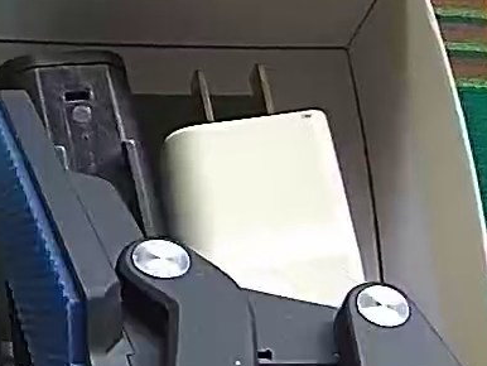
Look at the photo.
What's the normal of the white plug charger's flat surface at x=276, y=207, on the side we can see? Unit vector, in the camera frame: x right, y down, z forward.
(0.31, -0.42, -0.85)

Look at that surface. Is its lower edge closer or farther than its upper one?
Closer.

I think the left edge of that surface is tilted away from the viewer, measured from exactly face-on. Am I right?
No.

